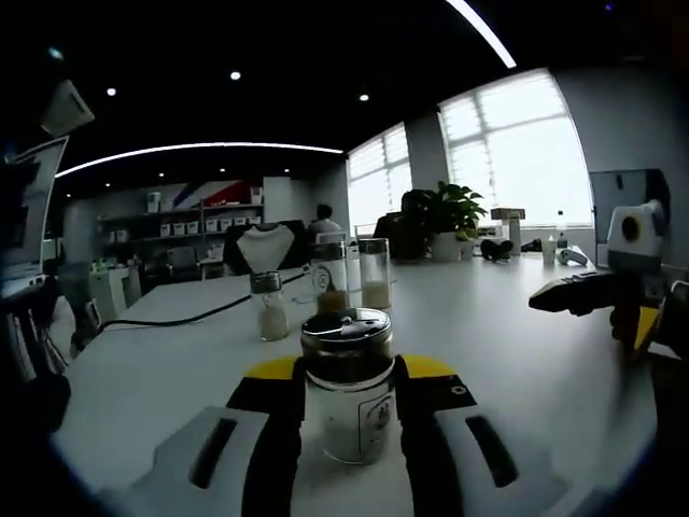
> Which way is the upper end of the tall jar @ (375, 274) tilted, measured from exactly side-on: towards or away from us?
towards
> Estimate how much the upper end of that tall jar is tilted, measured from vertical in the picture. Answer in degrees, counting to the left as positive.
2
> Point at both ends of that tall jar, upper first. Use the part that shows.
(374, 238) and (376, 309)
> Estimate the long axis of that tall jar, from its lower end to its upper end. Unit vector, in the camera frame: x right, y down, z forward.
(-0.06, -0.99, -0.11)
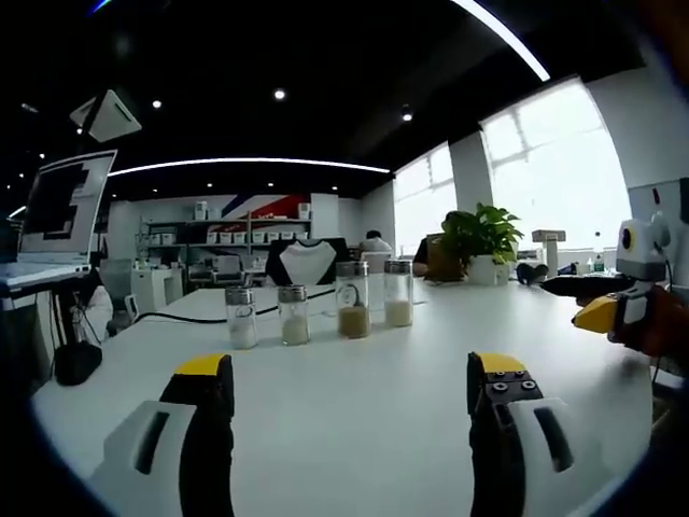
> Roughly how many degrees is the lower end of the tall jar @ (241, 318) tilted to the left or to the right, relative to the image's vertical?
right by 6 deg
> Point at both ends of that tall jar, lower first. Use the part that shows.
(245, 348) and (239, 288)
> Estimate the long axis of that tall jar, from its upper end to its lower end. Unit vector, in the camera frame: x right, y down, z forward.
(0.04, 1.00, -0.05)
